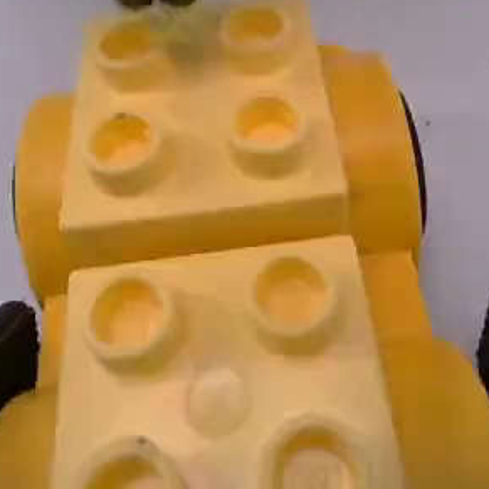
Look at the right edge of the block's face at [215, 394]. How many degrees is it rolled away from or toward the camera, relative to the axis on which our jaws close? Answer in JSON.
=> {"direction": "toward", "degrees": 5}
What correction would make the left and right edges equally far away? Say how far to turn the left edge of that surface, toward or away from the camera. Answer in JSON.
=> {"turn": "toward", "degrees": 10}
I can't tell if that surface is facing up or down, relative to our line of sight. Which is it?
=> up
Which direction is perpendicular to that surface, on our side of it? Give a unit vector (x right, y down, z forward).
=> x=-0.12, y=-0.45, z=-0.89
